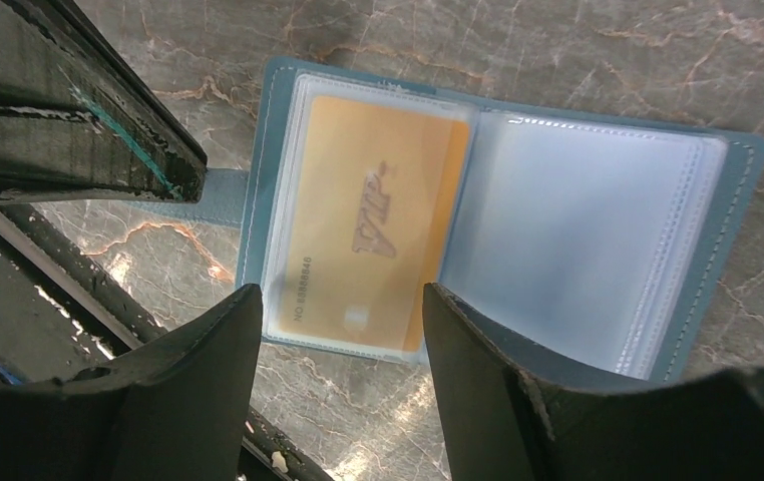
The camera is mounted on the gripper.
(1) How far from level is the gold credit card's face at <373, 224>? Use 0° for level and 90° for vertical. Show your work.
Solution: Normal (right, down, forward): (0.07, 0.25, -0.97)
Up: (-0.22, 0.14, -0.97)
Result: 18 deg.
